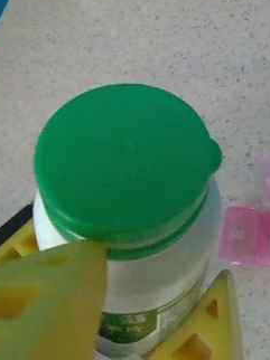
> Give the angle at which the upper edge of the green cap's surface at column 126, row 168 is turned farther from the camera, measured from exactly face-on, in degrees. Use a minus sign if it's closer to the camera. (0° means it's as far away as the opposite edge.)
26
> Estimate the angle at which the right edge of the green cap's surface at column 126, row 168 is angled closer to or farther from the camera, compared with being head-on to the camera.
5 deg closer
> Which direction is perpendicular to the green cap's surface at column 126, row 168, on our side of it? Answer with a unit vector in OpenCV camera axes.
(-0.06, -0.41, -0.91)
